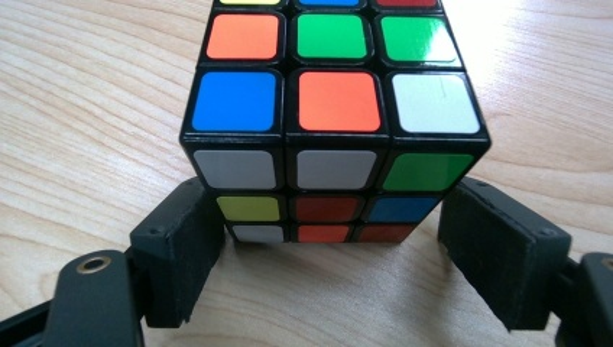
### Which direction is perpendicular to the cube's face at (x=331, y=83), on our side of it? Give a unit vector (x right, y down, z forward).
x=0.02, y=-0.45, z=-0.89

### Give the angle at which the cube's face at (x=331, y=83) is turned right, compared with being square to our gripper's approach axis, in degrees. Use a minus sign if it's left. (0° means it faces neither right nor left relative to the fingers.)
0

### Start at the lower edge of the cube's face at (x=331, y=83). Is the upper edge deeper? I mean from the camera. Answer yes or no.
Yes

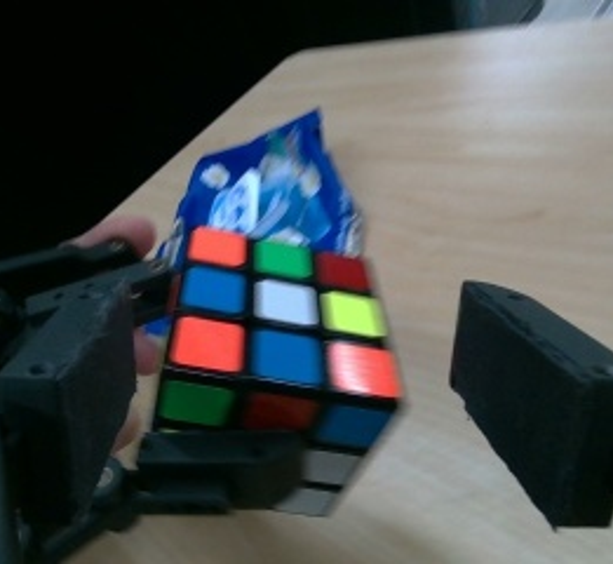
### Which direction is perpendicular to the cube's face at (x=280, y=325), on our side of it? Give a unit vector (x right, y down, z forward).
x=0.25, y=-0.75, z=-0.61

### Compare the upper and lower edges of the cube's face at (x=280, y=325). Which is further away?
The upper edge

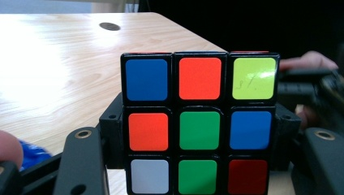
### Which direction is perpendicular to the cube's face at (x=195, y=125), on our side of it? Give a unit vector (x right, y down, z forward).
x=-0.08, y=0.12, z=-0.99

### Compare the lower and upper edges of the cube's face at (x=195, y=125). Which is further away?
The lower edge

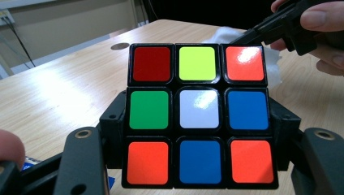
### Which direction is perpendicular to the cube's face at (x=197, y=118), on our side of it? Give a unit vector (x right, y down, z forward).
x=-0.06, y=-0.16, z=-0.99

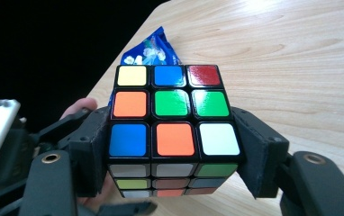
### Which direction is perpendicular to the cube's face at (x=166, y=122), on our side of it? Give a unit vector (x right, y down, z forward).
x=0.10, y=-0.58, z=-0.81

